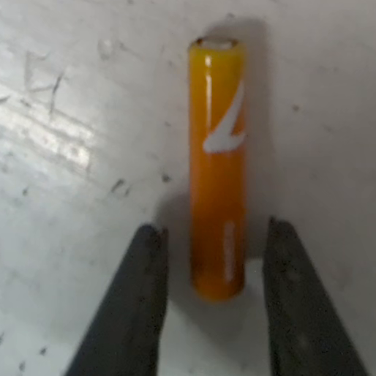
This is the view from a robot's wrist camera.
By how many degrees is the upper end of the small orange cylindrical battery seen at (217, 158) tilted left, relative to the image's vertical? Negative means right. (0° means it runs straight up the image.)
0

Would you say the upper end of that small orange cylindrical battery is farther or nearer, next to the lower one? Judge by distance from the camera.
nearer

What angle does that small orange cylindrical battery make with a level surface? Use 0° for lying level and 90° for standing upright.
2°

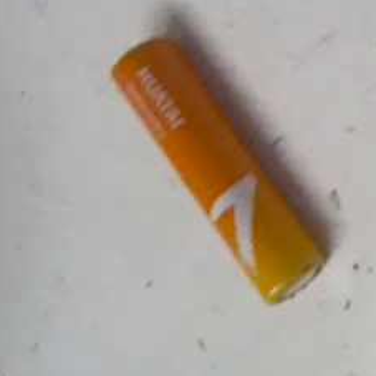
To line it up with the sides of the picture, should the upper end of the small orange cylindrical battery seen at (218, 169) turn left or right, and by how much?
turn it right by 35°

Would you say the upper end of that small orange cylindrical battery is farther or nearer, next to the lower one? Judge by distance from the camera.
farther

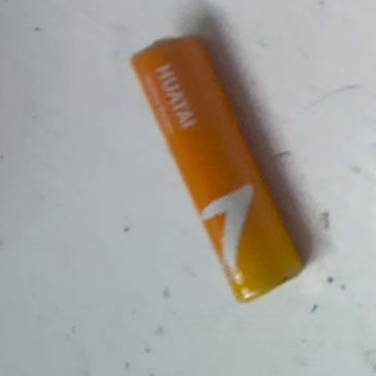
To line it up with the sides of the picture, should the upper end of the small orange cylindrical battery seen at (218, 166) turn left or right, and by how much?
turn it right by 24°

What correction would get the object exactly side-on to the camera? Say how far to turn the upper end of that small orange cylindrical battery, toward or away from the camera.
turn it toward the camera by 5°

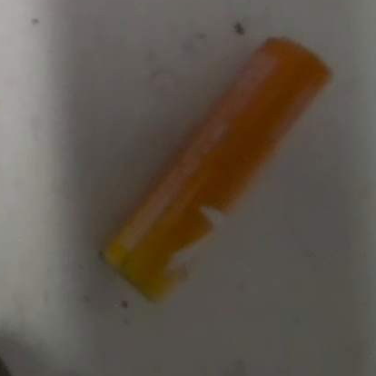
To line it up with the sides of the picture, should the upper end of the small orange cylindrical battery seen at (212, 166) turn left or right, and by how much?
turn it left by 39°

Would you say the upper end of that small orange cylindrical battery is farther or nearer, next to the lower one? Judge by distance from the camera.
farther

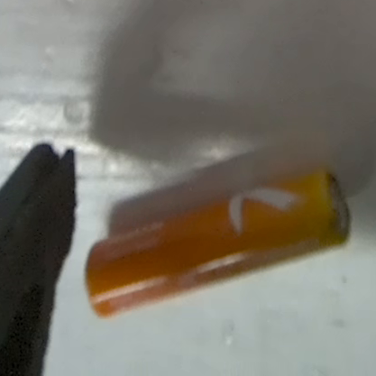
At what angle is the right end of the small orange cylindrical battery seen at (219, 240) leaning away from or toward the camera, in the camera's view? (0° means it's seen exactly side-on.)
toward the camera by 22°

